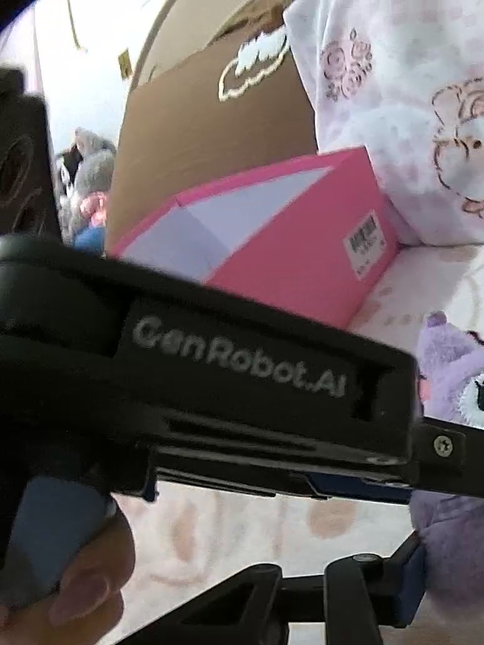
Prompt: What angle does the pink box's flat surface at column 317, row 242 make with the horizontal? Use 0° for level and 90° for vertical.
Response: 88°

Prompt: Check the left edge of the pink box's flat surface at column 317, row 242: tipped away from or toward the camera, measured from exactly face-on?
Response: Toward

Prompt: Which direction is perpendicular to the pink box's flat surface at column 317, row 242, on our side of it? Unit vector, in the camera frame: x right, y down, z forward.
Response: (0.64, 0.02, -0.77)

